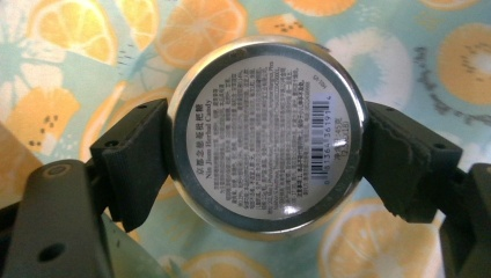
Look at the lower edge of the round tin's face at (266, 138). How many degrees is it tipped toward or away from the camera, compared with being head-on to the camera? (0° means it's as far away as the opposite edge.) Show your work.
Normal (right, down, forward): (-0.02, 0.11, -0.99)
Result: away from the camera by 6 deg
